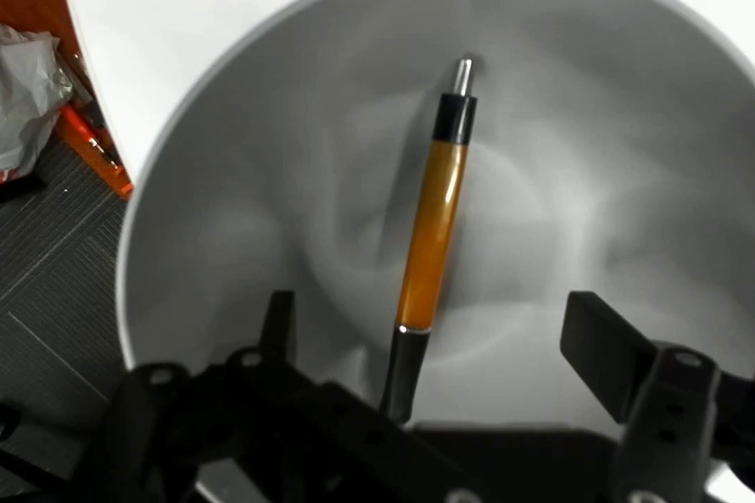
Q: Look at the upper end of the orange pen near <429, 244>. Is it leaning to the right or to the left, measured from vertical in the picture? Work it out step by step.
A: Ends: upper <466, 58>; lower <393, 423>
Result: right
